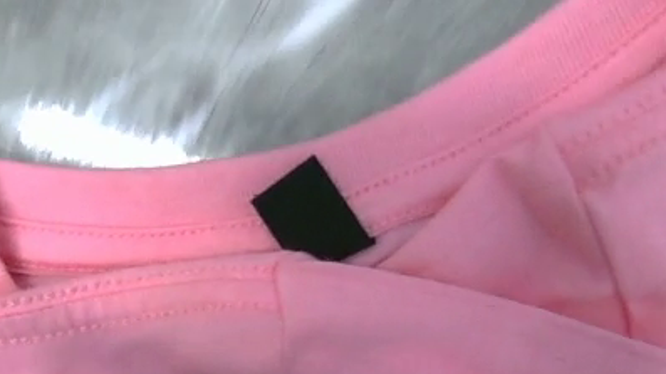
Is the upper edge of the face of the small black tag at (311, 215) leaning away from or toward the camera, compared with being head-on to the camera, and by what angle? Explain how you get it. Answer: Normal (right, down, forward): x=0.01, y=-0.04, z=-1.00
Result: 0°.
